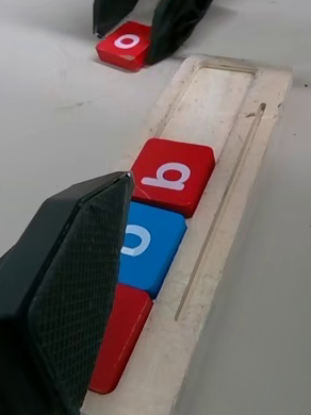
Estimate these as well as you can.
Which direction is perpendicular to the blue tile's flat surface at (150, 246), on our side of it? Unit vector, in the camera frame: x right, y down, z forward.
[-0.20, -0.56, -0.81]
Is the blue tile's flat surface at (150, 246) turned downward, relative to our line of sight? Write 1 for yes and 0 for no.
0
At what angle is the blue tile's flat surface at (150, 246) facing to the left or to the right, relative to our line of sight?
14 deg to the left
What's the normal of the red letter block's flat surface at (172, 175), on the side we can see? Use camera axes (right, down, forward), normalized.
[-0.19, -0.58, -0.79]
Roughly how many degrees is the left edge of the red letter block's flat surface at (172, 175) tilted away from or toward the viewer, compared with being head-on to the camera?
12 deg away from the viewer
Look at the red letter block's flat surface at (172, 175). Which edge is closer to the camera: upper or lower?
the lower edge
